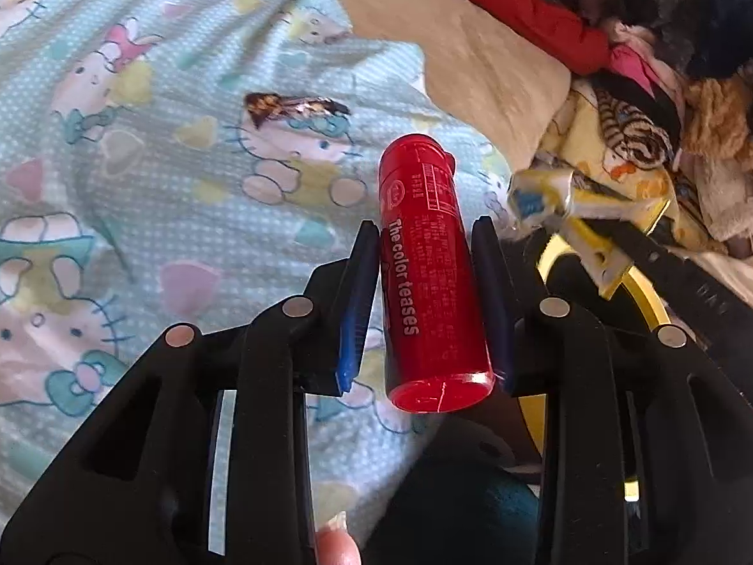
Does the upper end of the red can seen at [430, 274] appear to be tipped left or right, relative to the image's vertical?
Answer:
left
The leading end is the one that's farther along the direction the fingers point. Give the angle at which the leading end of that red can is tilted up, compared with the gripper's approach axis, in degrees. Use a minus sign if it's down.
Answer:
34
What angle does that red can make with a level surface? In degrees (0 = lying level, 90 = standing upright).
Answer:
3 degrees
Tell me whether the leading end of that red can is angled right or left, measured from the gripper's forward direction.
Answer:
left
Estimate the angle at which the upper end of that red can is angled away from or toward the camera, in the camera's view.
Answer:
24 degrees away from the camera
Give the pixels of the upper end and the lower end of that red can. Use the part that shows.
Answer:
[409, 134] and [451, 411]
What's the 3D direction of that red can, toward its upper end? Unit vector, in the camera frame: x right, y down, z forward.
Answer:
[-0.07, -0.93, 0.35]
